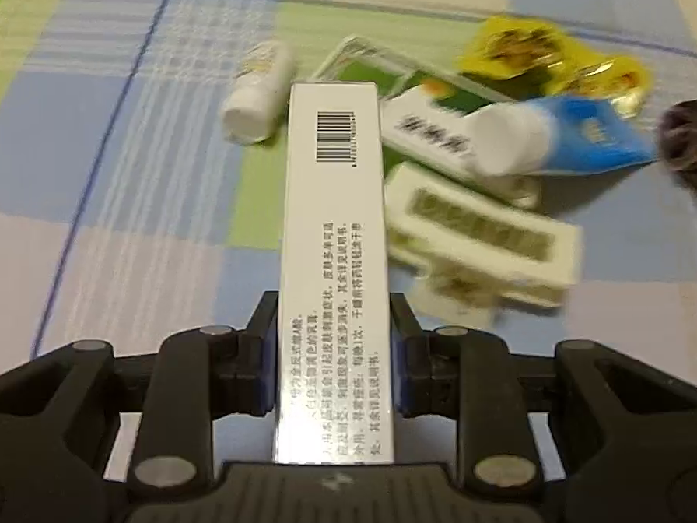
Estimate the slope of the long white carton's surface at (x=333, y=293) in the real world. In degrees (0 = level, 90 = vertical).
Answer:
4°.
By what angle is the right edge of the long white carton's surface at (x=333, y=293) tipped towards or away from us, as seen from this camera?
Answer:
Towards us by 1°.
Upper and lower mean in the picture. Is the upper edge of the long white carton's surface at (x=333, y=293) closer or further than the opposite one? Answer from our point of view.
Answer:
Further.
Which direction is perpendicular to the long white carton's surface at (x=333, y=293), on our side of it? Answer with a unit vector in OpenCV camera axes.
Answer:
[0.00, -0.43, -0.90]
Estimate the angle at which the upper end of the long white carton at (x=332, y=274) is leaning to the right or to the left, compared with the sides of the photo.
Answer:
To the left by 1°.
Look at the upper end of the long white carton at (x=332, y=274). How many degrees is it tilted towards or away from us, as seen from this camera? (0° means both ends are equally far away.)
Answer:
Away from us by 28°.
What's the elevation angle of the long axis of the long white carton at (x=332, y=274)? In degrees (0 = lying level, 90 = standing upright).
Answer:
0°.
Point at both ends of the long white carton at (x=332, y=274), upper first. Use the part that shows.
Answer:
(x=327, y=81) and (x=337, y=465)
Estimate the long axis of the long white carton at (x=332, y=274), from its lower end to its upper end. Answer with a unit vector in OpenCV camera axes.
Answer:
[-0.04, -0.90, 0.43]
